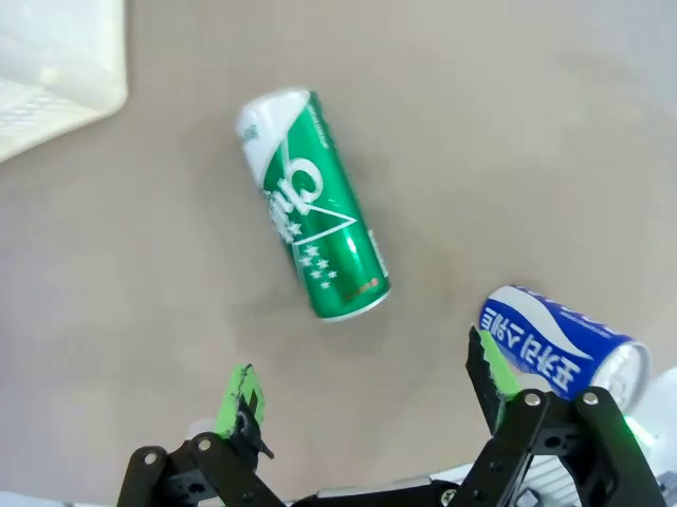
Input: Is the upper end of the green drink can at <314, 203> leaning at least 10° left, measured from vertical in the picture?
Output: Yes.
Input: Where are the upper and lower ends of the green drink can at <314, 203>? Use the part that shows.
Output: <268, 94> and <359, 313>
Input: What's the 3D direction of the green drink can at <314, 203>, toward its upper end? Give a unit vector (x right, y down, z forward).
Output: (-0.38, -0.91, -0.15)
